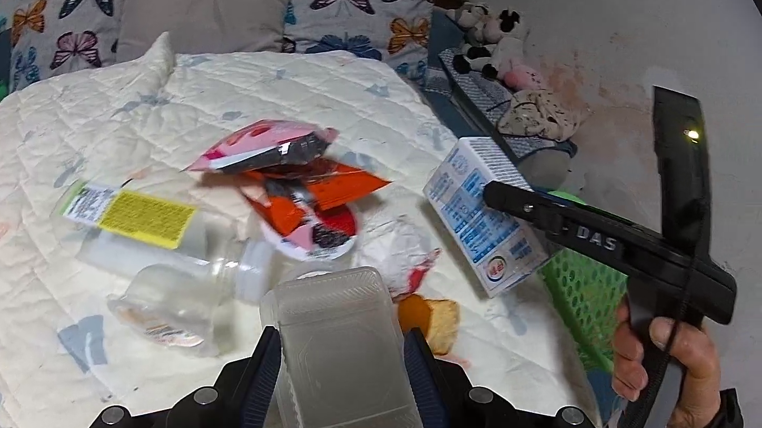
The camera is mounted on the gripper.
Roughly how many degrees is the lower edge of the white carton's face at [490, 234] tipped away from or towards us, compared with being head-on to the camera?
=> away from us by 12 degrees
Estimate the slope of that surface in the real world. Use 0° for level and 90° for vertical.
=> 83 degrees
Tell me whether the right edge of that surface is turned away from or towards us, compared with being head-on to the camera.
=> towards us
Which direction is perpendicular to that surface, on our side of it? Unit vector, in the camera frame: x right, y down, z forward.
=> [-0.75, 0.15, -0.65]
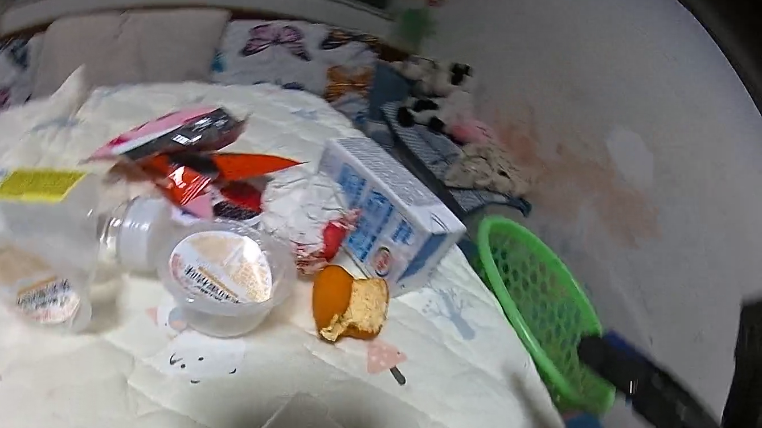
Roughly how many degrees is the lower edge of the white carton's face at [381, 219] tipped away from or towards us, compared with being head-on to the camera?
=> away from us by 9 degrees
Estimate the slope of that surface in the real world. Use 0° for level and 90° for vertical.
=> 88 degrees
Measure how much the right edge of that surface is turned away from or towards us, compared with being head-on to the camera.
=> towards us by 43 degrees
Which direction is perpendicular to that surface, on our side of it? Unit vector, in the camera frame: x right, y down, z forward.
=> [-0.68, 0.11, -0.73]
